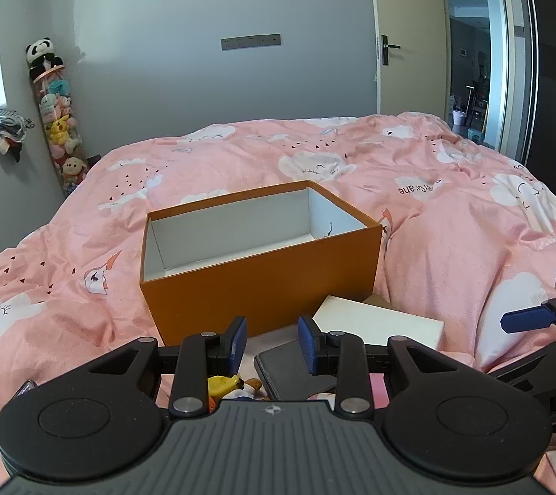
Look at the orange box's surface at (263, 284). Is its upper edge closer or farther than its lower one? Closer
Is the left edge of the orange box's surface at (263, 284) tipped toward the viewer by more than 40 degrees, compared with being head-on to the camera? No
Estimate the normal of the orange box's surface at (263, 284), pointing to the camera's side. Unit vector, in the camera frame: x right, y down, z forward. [0.36, 0.44, -0.82]
